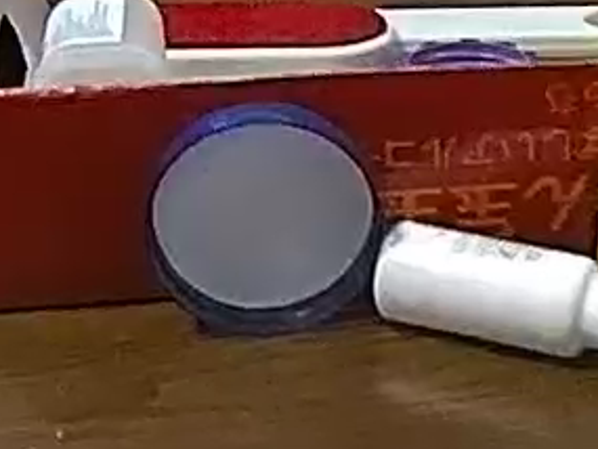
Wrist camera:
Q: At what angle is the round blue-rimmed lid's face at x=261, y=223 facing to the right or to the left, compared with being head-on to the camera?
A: 5 degrees left
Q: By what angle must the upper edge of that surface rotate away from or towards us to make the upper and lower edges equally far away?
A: turn it 26 degrees away from us
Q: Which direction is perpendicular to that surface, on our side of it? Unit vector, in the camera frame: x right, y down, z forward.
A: (-0.05, 0.43, -0.90)
